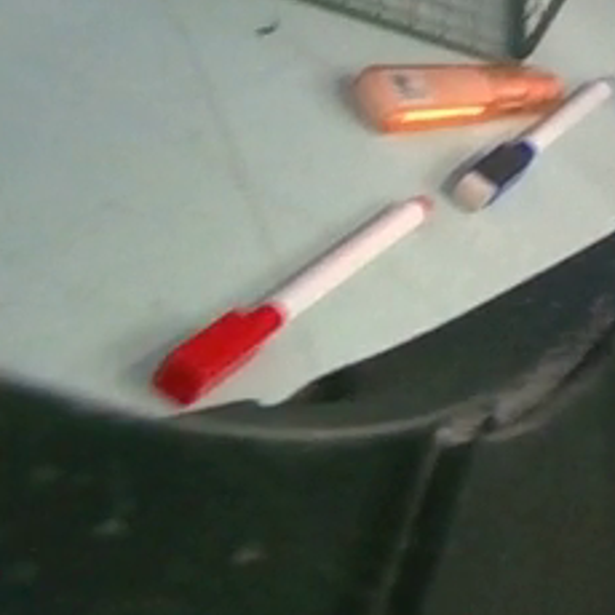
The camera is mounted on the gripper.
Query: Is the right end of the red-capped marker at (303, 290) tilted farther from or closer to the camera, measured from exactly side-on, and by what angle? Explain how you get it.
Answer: Ends: right (429, 199); left (160, 393)
Axis, left to right (right, down, forward): [0.56, -0.45, 0.69]
Result: 45 degrees farther
